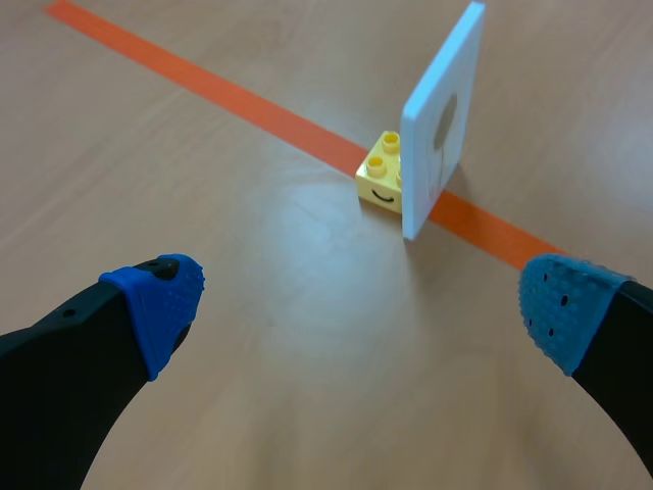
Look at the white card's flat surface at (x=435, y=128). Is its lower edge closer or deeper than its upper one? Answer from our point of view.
deeper

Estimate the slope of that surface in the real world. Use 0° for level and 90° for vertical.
87°

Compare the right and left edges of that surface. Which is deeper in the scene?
the right edge

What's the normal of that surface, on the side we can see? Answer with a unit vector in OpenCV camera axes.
x=0.82, y=0.40, z=-0.40

